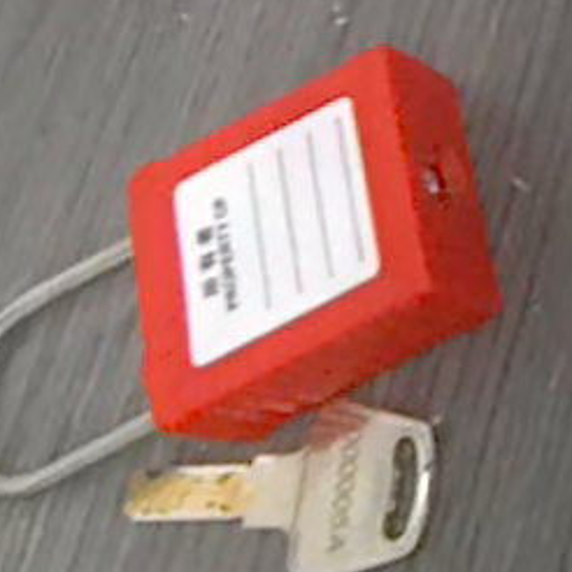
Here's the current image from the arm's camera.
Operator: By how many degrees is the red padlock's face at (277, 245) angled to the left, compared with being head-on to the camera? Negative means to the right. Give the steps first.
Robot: Normal (right, down, forward): x=-0.61, y=-0.20, z=-0.77
Result: 39
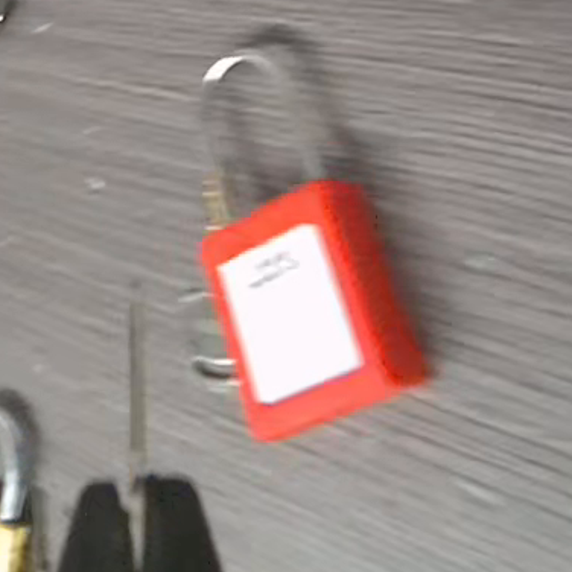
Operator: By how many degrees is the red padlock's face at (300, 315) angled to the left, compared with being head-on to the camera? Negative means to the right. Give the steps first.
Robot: Normal (right, down, forward): x=-0.53, y=0.00, z=-0.85
Result: 31
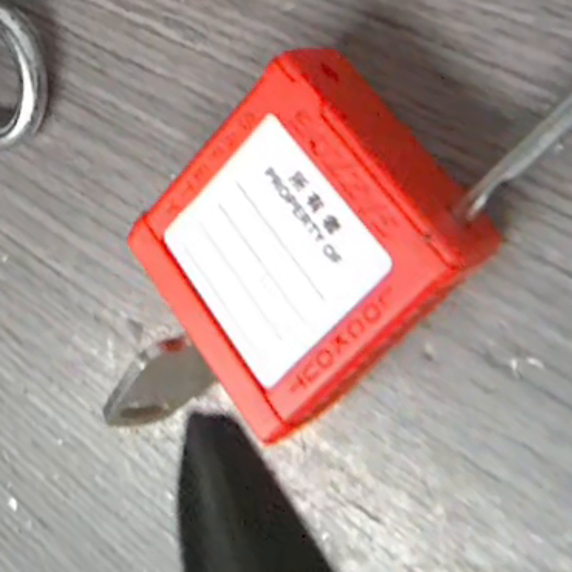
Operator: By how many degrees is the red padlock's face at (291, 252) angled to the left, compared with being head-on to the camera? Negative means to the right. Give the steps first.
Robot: Normal (right, down, forward): x=-0.47, y=0.20, z=-0.86
Result: 28
